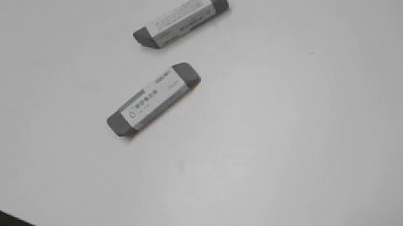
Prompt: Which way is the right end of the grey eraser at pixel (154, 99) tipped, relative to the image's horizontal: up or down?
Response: up

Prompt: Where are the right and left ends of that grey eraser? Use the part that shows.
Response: (192, 67) and (114, 131)

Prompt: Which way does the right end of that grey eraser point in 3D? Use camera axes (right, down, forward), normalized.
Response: x=0.77, y=-0.64, z=0.04

